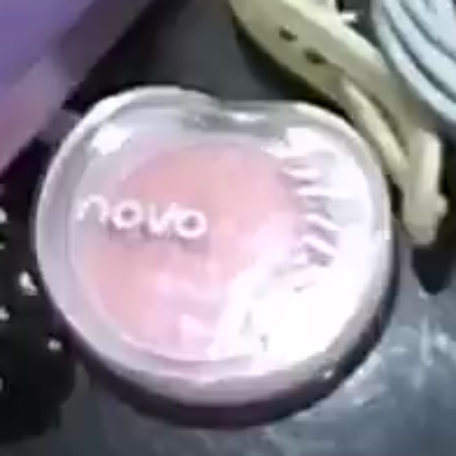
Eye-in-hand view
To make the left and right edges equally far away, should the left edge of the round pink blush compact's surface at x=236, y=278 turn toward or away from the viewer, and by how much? turn it 8 degrees toward the viewer
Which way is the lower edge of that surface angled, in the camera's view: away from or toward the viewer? toward the viewer
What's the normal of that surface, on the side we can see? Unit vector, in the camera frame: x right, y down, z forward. [-0.13, -0.44, -0.89]
